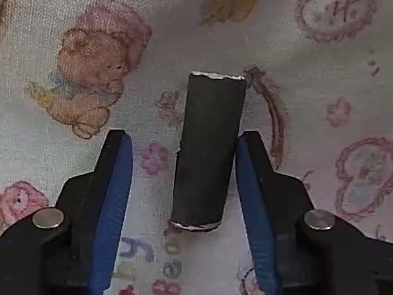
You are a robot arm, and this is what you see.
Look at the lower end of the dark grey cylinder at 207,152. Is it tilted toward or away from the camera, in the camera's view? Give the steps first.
Ends: lower 193,231; upper 219,73
Axis, upper to lower (right, down, forward): (-0.15, 0.96, 0.24)
Result: Away from the camera.
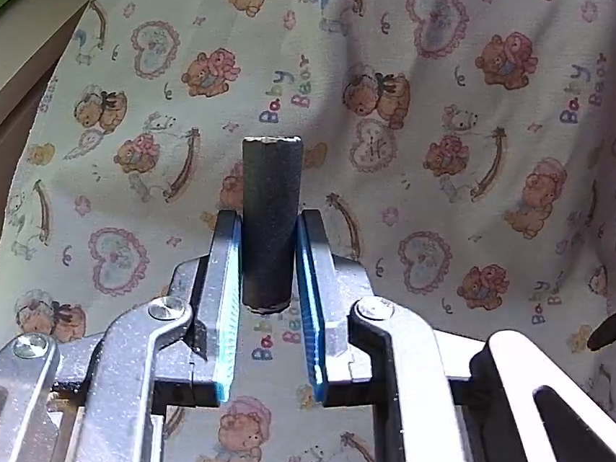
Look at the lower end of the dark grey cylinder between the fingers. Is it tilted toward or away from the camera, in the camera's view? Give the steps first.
Ends: lower 266,313; upper 274,137
Axis, upper to lower (right, down, forward): (-0.05, 0.98, 0.19)
Result: Away from the camera.
